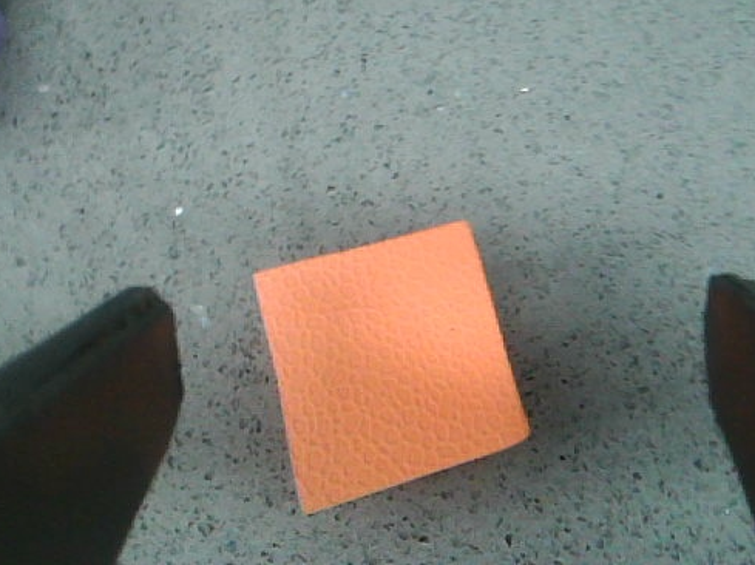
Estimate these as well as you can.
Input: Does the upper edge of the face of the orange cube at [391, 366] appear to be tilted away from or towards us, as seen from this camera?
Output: Away
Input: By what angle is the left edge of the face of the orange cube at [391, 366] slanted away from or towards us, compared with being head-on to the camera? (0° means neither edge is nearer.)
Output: 3° towards
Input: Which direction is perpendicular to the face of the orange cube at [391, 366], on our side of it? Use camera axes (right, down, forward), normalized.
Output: x=0.03, y=-0.27, z=-0.96
